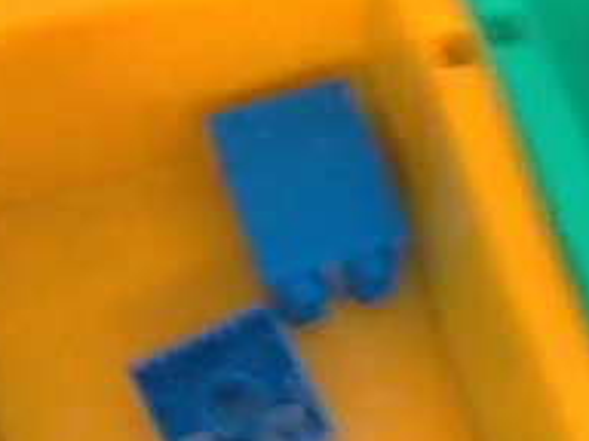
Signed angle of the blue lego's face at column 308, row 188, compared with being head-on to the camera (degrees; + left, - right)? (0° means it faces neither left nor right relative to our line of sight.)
2
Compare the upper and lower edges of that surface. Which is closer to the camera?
lower
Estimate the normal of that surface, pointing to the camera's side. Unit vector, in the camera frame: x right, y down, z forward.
x=-0.04, y=-0.29, z=-0.96
